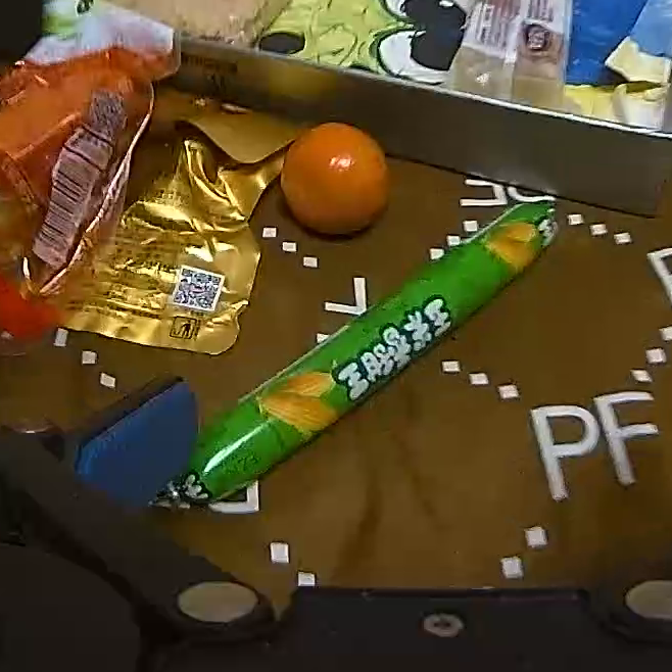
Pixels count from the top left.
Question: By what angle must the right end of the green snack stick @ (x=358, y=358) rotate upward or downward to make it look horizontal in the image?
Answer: Turn it 37 degrees down.

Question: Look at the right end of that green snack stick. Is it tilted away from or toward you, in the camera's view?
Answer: Away.

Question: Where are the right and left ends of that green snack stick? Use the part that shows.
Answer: (x=555, y=207) and (x=160, y=503)

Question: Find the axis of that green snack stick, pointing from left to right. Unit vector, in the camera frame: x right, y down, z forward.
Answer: [0.75, -0.54, 0.38]

